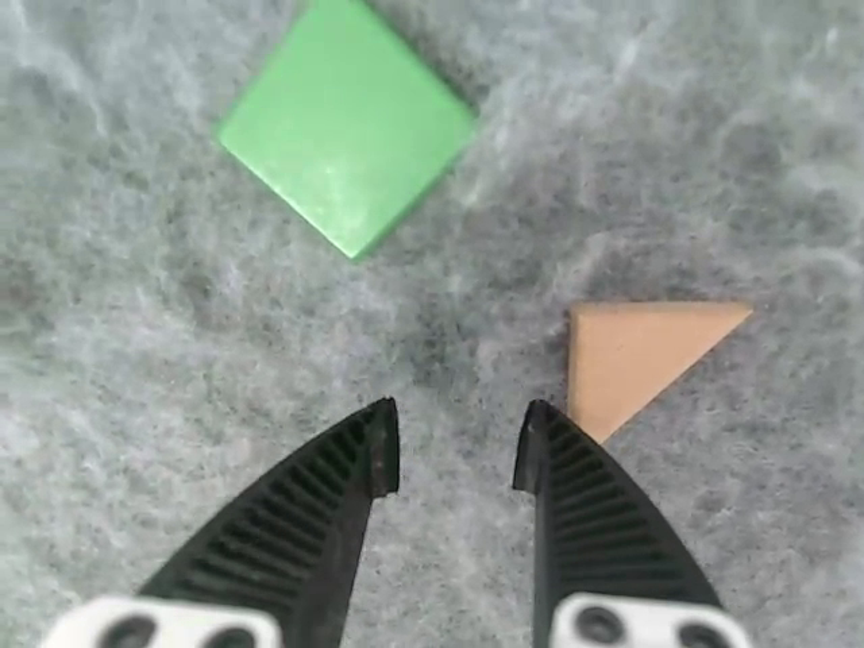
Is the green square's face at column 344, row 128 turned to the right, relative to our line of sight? no
